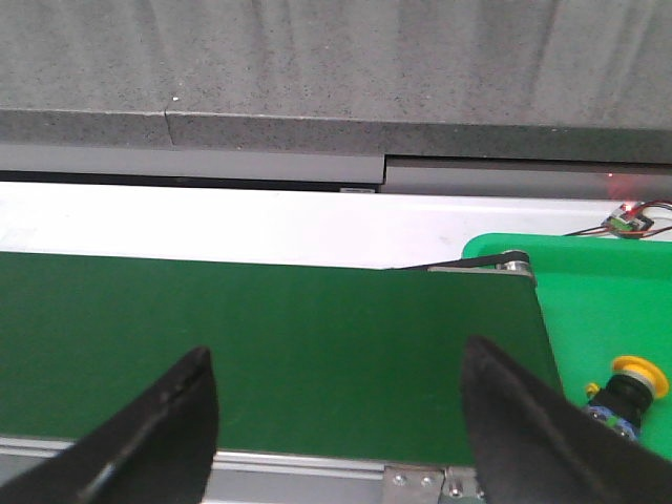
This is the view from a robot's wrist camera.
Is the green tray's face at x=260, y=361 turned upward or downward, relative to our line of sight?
up
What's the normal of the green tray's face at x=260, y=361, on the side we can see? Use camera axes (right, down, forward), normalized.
[0.00, -0.71, -0.71]
